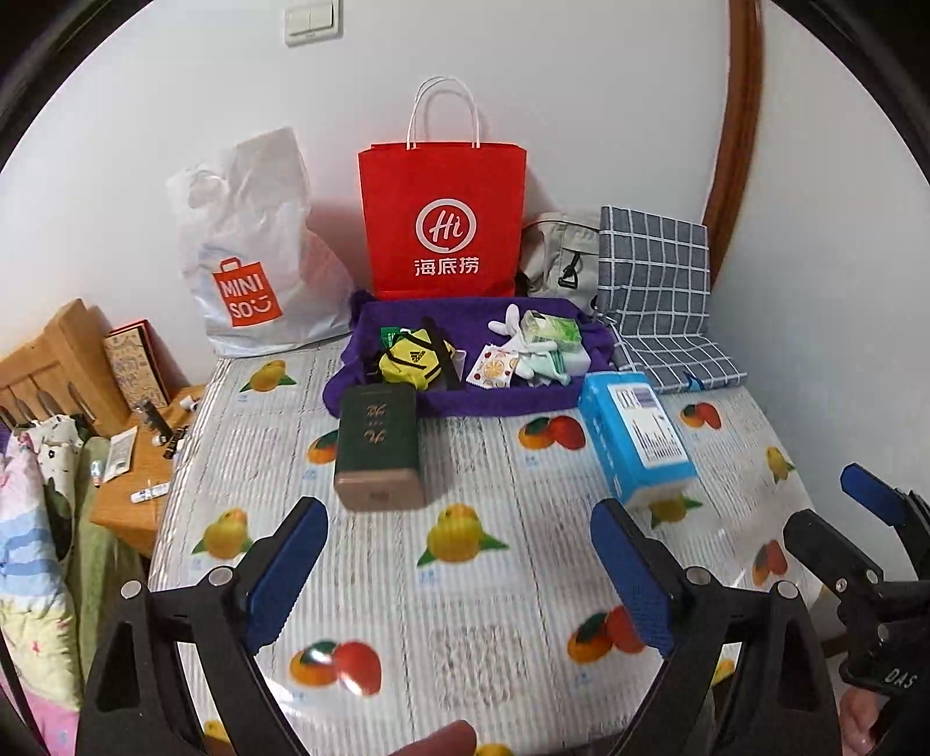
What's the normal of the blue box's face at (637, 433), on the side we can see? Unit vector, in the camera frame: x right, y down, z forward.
x=0.04, y=-0.71, z=-0.71

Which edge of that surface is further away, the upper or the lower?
upper

